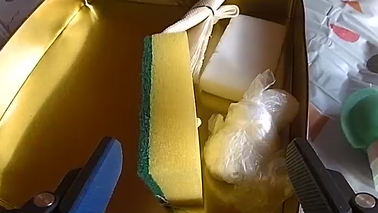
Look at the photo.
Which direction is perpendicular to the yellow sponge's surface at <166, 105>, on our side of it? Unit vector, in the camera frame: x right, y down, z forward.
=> x=-0.07, y=-0.54, z=-0.84
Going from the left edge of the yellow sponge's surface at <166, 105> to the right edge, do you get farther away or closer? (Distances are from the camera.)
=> closer
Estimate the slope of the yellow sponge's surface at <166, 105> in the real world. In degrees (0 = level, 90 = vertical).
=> 2 deg
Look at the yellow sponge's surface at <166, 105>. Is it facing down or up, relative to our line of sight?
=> up
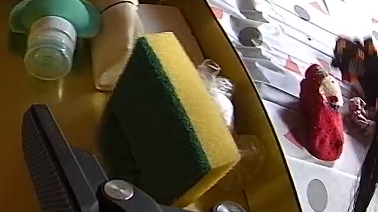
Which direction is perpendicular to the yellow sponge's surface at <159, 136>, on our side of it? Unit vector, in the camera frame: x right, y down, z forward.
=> x=-0.74, y=0.14, z=-0.66
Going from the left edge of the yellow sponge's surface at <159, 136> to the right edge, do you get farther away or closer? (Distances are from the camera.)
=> closer
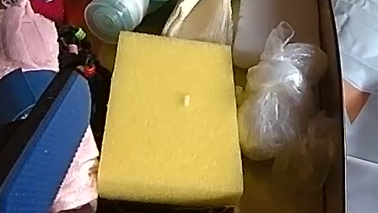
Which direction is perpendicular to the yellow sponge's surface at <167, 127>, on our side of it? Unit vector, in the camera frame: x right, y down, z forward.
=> x=0.15, y=-0.56, z=-0.82
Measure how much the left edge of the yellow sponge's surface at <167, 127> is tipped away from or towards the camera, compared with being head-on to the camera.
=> 8 deg towards the camera
